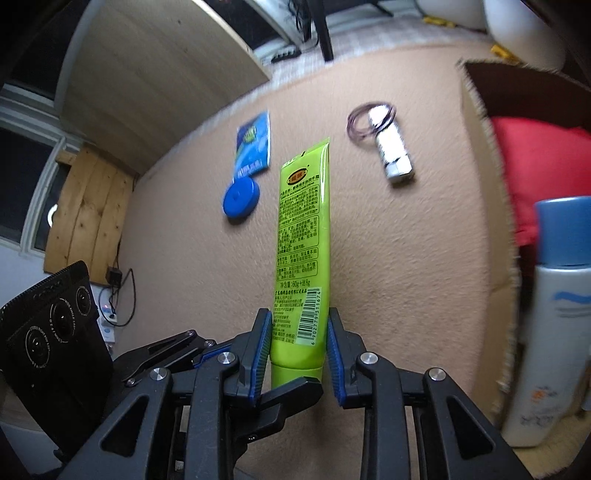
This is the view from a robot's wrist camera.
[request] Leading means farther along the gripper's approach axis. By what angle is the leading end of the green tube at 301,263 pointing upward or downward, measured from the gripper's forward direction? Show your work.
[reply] Ends: upper 306,137; lower 295,389
Axis, lower to upper (right, down, forward): x=0.05, y=-0.95, z=0.32
Fingers: x=0.00, y=-0.19, z=0.98
Result: Up by 61 degrees
